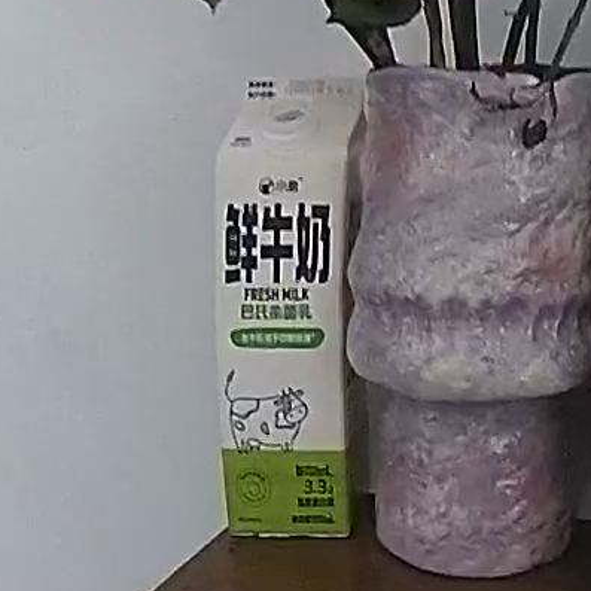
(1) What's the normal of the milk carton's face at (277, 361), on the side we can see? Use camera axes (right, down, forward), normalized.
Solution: (-0.25, 0.18, -0.95)
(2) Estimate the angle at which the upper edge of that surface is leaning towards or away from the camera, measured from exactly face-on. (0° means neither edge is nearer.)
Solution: Towards by 14°.
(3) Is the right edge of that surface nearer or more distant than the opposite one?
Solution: Nearer.
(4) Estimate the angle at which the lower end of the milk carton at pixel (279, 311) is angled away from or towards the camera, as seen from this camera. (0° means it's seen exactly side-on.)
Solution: Away by 11°.
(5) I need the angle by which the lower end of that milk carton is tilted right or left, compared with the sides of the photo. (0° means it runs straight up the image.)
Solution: Right by 1°.
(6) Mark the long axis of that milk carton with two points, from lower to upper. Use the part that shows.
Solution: (295, 543) and (284, 80)
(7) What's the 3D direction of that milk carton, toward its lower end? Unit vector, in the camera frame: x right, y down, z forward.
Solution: (0.04, 0.98, 0.17)
